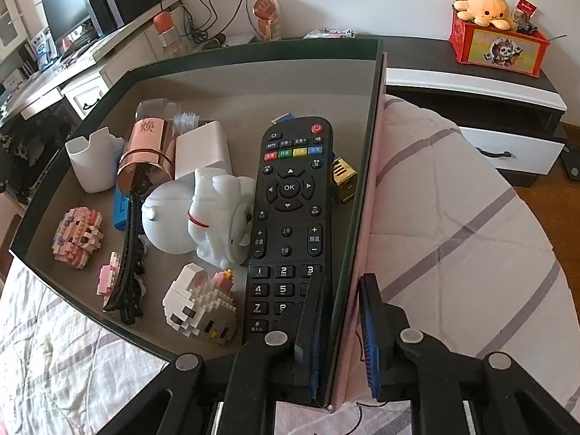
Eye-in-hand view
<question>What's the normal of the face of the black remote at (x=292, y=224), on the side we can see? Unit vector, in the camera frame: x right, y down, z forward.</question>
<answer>[-0.32, -0.42, -0.85]</answer>
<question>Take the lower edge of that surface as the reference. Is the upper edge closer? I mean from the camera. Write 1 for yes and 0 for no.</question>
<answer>0</answer>
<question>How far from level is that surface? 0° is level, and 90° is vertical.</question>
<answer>8 deg.</answer>
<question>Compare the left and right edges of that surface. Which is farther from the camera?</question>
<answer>The left edge.</answer>
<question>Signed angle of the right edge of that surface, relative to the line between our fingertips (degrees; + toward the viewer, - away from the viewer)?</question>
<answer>10</answer>
